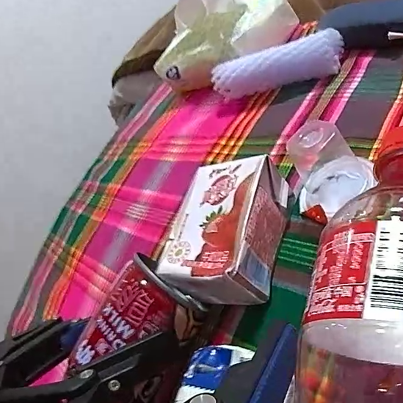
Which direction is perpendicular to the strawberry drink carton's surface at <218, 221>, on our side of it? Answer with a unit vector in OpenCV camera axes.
[-0.62, -0.53, -0.58]

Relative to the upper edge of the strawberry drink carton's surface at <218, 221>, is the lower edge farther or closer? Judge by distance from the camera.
Closer

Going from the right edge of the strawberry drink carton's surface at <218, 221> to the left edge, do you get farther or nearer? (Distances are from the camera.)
Farther

